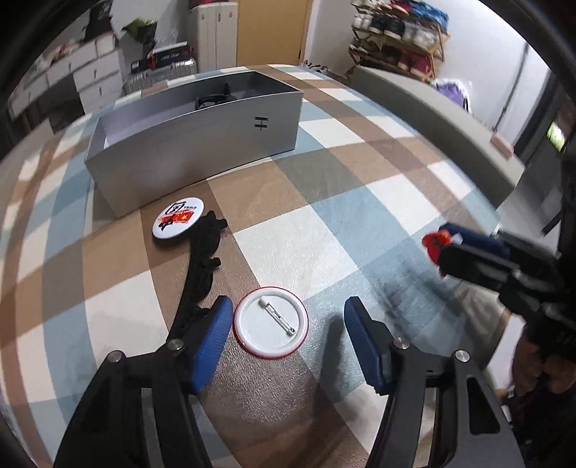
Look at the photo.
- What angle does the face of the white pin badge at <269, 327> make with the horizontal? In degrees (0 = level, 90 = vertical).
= 1 deg
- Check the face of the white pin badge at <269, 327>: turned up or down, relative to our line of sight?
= up
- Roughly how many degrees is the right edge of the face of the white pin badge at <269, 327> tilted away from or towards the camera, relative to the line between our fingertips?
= away by 6 deg
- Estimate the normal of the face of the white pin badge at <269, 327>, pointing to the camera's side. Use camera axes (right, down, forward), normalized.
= (0.11, -0.59, -0.80)
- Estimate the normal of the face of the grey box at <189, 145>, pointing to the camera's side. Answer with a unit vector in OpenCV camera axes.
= (0.55, 0.72, -0.43)
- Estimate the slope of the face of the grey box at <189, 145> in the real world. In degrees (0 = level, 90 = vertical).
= 90 deg
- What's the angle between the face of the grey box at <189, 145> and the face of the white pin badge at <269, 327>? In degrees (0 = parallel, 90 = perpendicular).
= 89 deg
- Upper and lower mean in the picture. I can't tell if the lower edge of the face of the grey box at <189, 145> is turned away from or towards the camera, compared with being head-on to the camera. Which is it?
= away
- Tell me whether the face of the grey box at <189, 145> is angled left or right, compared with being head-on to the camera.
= right
